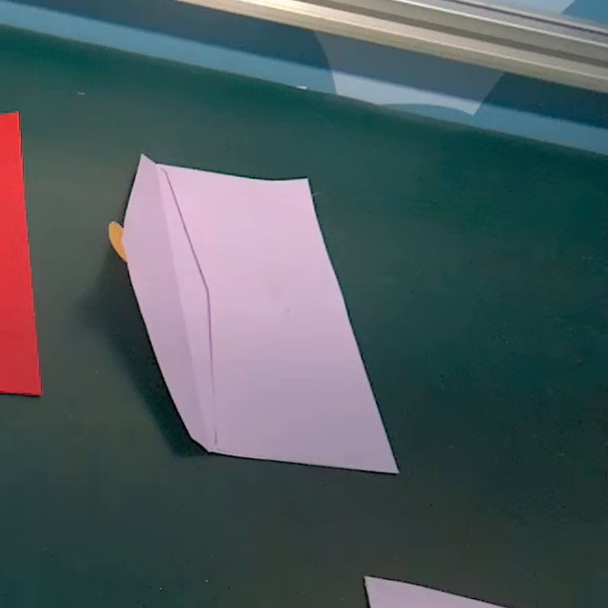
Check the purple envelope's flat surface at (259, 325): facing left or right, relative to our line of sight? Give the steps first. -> Normal (right, down, forward): (0.51, -0.60, -0.61)
Result: Right
